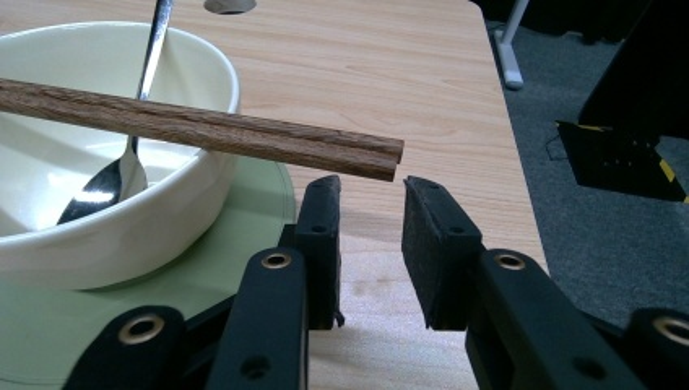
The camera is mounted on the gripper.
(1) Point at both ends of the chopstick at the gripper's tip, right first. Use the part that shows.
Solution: 399,164 and 0,92
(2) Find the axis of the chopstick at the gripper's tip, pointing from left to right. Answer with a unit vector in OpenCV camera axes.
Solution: x=0.98, y=0.19, z=-0.09
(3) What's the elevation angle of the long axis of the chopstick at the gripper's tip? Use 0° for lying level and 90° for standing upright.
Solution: 1 degree
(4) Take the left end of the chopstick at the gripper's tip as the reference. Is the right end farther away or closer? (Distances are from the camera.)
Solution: closer
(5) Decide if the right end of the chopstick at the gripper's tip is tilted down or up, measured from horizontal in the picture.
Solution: down
